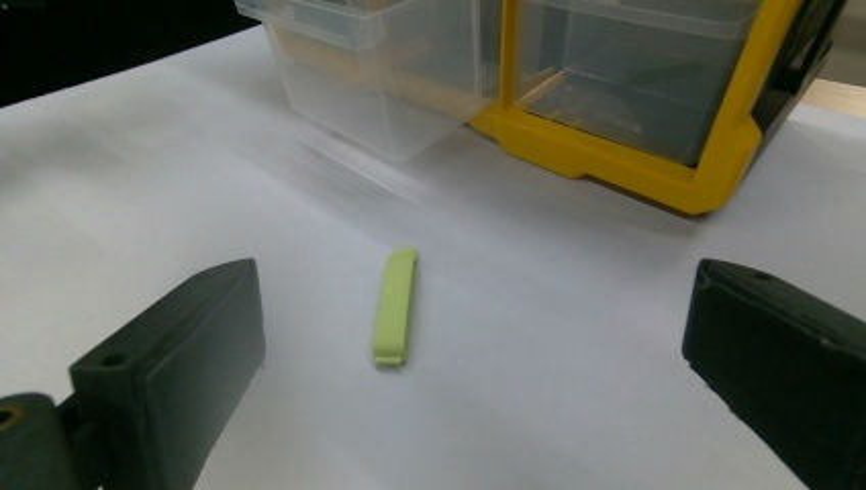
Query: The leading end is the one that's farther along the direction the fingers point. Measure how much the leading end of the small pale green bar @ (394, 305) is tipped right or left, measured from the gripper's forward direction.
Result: 3° right.
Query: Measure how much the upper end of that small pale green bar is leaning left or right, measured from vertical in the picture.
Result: 8° right.
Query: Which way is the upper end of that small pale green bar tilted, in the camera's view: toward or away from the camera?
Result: Away.
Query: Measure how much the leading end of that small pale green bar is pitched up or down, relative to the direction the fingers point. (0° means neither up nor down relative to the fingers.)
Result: 26° up.
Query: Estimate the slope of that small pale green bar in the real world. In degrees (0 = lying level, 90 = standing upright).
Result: 1°.
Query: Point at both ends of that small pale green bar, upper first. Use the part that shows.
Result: (403, 246) and (386, 367)
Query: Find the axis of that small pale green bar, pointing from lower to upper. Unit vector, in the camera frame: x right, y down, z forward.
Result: (0.05, -0.69, 0.72)
